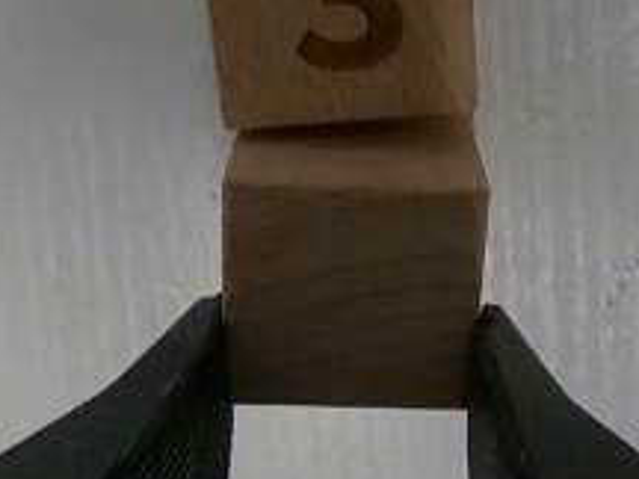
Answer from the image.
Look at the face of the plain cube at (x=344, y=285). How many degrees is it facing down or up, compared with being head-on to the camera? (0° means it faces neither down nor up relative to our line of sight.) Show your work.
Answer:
Normal (right, down, forward): (-0.06, 0.41, -0.91)
Result: Down by 27 degrees.
